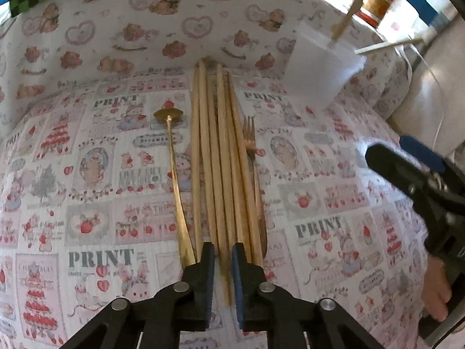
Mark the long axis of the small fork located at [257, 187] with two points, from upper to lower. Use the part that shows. [245, 116] and [265, 258]
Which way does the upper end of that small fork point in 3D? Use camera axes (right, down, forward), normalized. [-0.07, -0.85, 0.52]
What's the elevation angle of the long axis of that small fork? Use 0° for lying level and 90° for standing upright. 0°
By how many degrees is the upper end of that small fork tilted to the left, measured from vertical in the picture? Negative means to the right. 8
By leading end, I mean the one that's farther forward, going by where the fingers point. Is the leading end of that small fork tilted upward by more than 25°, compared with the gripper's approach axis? yes
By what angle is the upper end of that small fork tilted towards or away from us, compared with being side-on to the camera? away by 31°
